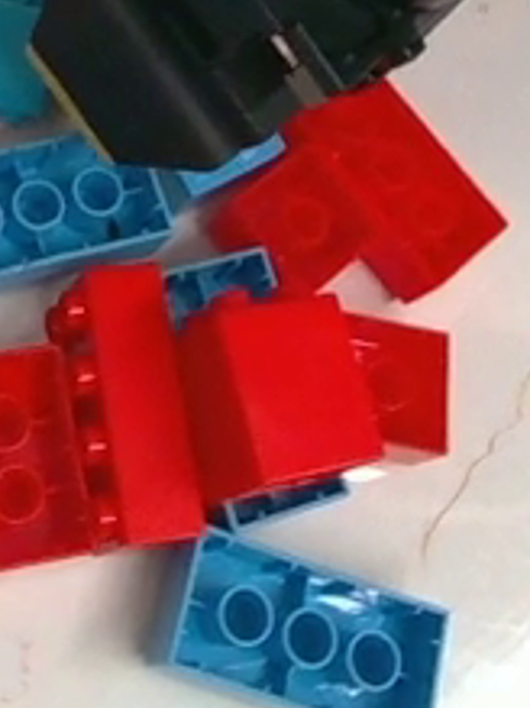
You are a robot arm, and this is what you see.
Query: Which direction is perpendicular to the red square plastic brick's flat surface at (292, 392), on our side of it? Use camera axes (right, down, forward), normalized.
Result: x=0.43, y=-0.27, z=-0.86
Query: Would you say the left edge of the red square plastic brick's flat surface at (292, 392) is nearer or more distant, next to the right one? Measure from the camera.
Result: Nearer
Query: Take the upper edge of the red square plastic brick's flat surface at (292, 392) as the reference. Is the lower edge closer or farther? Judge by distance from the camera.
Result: Closer
